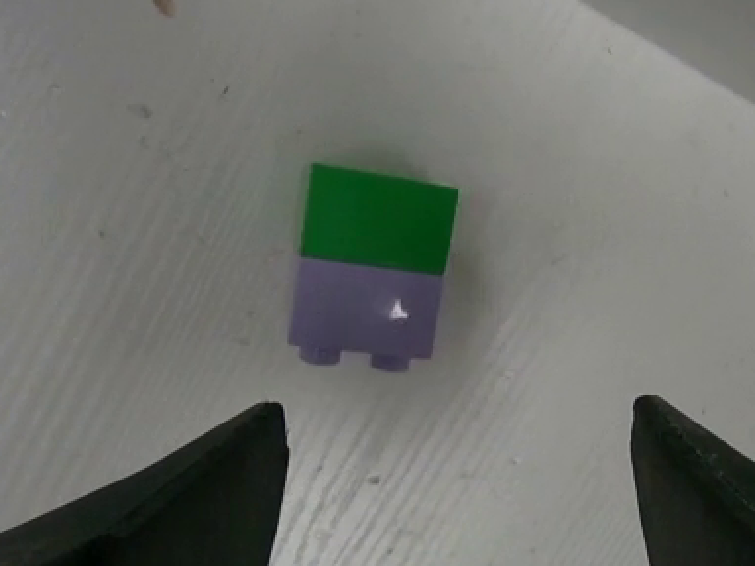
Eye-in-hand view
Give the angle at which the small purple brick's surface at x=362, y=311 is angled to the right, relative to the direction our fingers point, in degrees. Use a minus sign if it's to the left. 19
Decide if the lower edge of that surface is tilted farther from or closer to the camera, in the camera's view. farther
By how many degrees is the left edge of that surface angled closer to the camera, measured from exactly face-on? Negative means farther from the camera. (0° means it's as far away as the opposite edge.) 7
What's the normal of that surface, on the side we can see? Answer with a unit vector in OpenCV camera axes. (0.14, 0.18, -0.97)
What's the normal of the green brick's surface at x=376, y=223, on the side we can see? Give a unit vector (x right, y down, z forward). (0.15, 0.14, -0.98)
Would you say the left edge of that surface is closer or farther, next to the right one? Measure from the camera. closer
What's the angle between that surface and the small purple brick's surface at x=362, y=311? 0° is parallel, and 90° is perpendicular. 2°
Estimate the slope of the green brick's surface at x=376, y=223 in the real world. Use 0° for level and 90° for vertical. 1°
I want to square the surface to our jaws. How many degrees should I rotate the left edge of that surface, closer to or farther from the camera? turn it 16° farther from the camera
